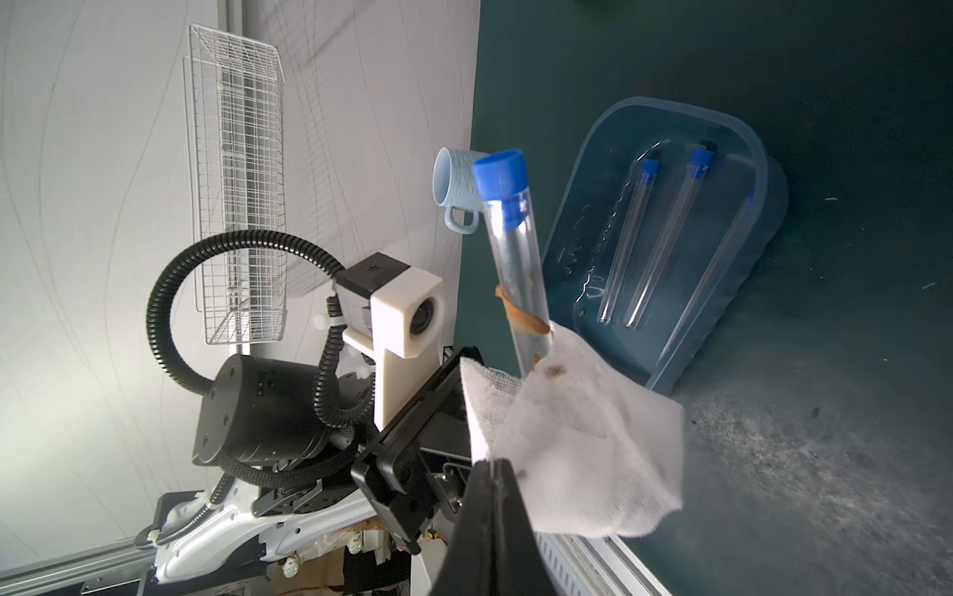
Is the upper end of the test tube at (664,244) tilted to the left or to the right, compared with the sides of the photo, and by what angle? 24 degrees to the right
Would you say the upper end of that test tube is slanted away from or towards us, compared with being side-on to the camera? towards us
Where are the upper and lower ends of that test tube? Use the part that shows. (707,149) and (628,327)
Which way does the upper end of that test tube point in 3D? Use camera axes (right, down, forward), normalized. [0.20, -0.87, -0.45]
